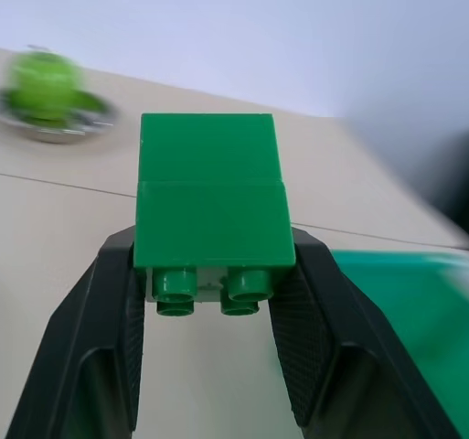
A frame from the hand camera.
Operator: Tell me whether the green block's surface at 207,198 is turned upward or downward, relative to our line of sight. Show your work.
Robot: Normal (right, down, forward): [0.13, -0.38, -0.92]
Result: upward
